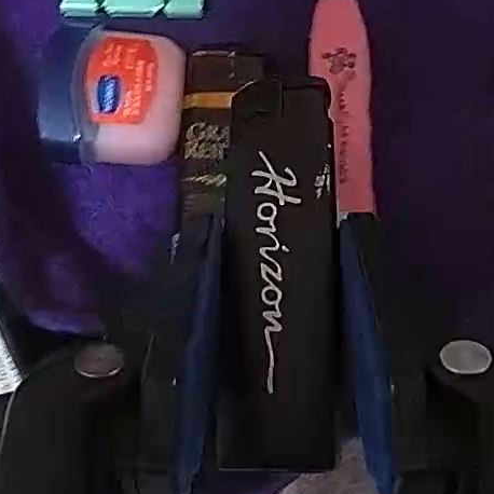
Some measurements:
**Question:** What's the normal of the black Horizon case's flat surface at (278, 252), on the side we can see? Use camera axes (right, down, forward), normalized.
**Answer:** x=-0.11, y=-0.24, z=-0.96

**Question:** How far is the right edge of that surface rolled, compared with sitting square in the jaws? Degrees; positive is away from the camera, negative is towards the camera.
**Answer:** -5

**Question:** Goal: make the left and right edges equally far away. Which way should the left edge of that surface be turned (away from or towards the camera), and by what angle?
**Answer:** Turn it towards the camera by 4 degrees.

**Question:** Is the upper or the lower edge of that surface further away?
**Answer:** Upper.

